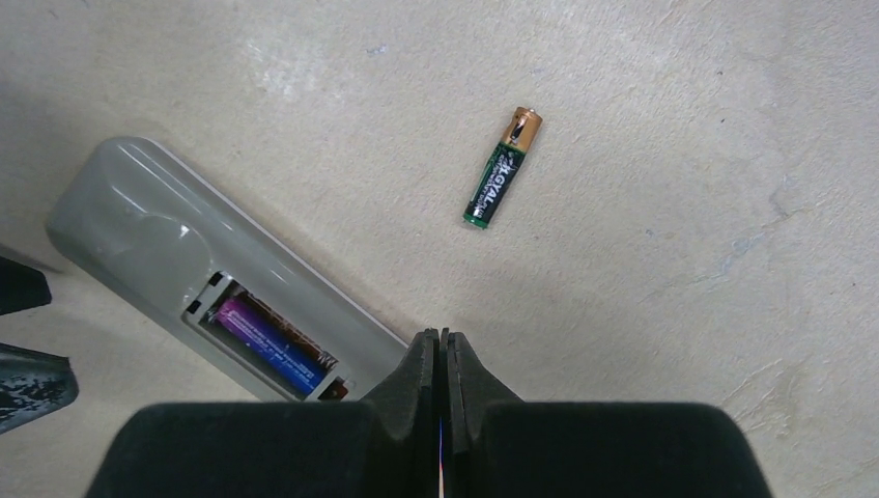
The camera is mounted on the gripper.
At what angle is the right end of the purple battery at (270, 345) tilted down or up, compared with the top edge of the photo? down by 40°
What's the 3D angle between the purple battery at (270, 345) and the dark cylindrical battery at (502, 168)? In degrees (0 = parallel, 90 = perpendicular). 72°
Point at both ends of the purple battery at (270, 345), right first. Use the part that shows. (318, 385) and (222, 304)
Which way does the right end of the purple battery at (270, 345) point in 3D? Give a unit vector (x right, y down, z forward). x=0.71, y=0.69, z=0.17
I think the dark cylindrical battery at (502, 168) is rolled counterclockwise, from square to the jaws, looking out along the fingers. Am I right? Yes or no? no
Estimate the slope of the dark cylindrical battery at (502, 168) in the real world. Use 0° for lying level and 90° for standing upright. 1°
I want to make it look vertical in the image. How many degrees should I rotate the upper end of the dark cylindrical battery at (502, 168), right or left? turn it left by 28°
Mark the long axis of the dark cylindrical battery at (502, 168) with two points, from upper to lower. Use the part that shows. (533, 110) and (472, 224)
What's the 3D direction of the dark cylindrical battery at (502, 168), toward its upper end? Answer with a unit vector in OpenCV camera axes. x=0.46, y=-0.87, z=-0.16
